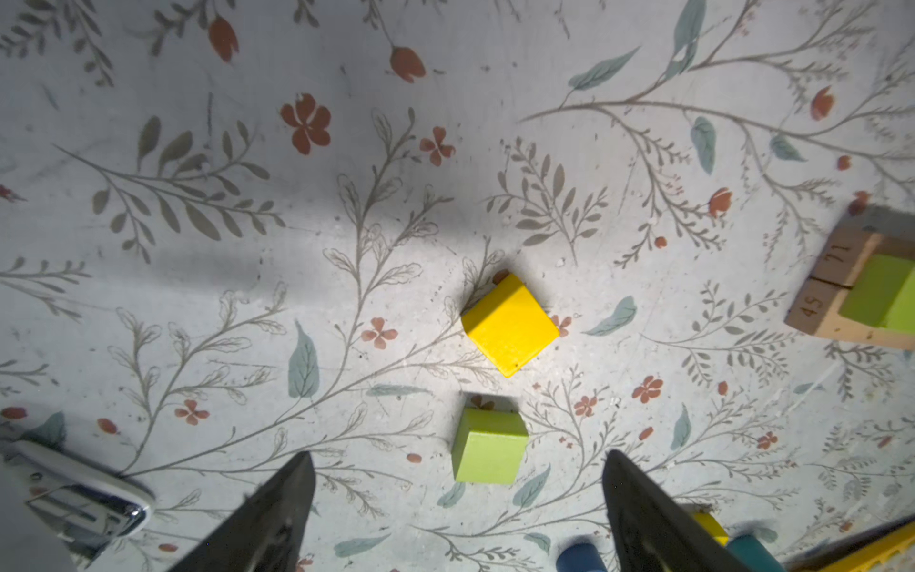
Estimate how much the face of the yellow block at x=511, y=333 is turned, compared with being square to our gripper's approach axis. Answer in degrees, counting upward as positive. 6
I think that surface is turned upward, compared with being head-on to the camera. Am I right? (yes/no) no
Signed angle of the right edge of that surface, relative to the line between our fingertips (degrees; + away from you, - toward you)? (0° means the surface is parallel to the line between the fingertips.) 8
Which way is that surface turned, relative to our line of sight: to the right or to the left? right
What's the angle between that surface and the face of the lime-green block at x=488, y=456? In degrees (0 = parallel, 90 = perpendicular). 1°
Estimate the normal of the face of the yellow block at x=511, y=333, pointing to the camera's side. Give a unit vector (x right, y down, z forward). [0.15, 0.34, -0.93]
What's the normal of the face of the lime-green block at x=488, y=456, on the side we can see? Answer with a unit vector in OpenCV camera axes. [0.13, 0.32, -0.94]
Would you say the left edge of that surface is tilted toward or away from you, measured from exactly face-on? toward
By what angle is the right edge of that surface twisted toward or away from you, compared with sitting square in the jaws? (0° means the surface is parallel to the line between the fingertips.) away by 7°
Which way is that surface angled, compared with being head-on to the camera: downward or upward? down
